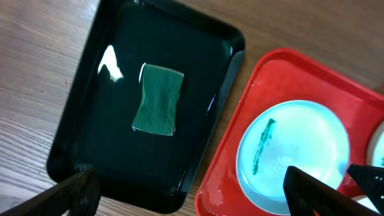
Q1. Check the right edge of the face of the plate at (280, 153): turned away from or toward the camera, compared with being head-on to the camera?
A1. away

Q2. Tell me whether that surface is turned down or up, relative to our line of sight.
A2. down

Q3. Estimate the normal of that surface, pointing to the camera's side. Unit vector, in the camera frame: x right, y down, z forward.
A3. [0.10, 0.13, -0.99]

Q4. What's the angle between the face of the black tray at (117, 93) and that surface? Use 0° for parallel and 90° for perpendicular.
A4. 1°

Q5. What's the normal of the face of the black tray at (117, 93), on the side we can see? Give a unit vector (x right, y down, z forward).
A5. [0.11, 0.11, -0.99]

